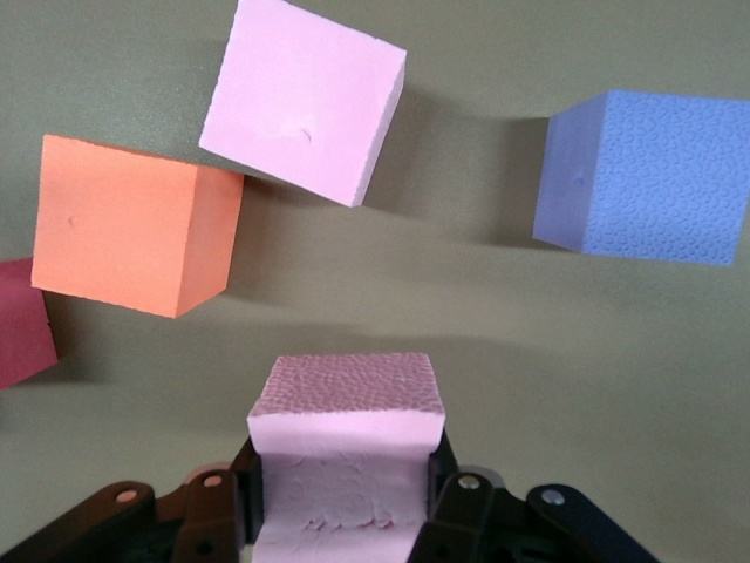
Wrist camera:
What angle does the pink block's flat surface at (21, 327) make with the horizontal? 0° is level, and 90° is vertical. 88°
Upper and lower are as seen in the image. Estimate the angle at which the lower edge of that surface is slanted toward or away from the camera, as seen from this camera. toward by 4°
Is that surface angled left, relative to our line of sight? no
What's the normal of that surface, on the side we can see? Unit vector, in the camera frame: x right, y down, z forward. [0.99, -0.08, -0.07]
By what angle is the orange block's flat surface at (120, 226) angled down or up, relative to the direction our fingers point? down by 5°
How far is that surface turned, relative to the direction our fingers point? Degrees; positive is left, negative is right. 1
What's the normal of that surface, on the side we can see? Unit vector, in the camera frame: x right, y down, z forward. [-0.02, 0.17, -0.98]
